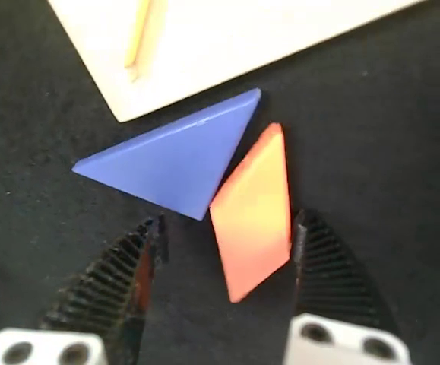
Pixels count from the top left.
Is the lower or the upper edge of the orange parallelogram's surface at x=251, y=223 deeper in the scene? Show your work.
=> Normal (right, down, forward): x=-0.03, y=0.50, z=-0.87
Result: the lower edge
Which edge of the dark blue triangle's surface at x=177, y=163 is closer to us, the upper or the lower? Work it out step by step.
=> Normal (right, down, forward): x=-0.10, y=0.48, z=-0.87
Result: the upper edge
